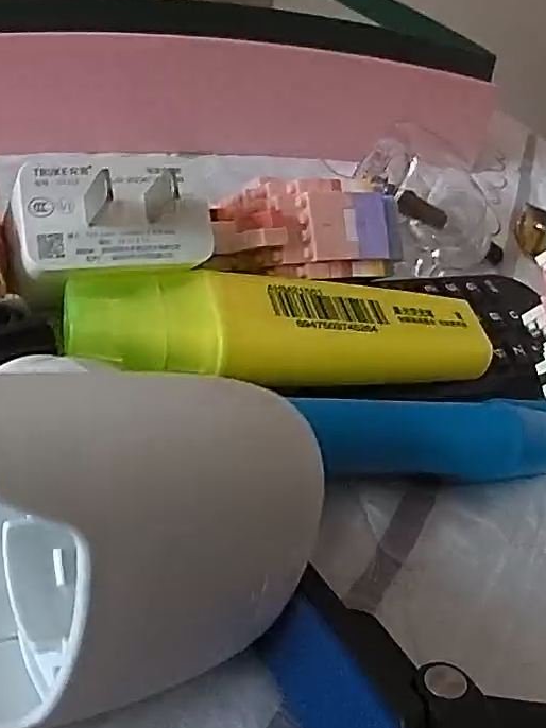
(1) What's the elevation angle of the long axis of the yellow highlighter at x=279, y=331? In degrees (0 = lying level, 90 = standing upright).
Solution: 4°
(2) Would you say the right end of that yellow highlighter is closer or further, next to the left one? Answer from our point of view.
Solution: further
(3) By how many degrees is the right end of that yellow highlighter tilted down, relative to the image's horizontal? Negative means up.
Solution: 4
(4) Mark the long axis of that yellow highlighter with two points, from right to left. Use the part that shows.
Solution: x=492, y=348 and x=63, y=317
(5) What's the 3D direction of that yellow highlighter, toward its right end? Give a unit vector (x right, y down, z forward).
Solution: x=0.89, y=0.05, z=0.46
